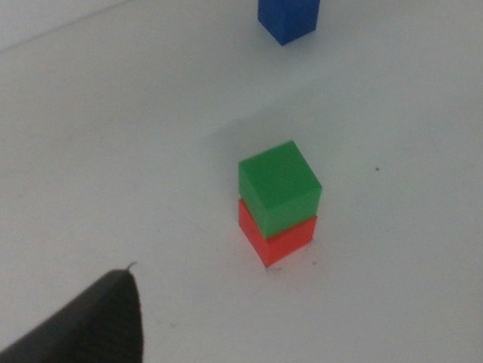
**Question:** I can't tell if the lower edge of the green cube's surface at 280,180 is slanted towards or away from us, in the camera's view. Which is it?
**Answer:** towards

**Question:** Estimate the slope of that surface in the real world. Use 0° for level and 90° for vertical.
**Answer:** 3°

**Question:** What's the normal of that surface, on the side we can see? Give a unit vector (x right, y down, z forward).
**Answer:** [-0.03, -0.45, -0.89]

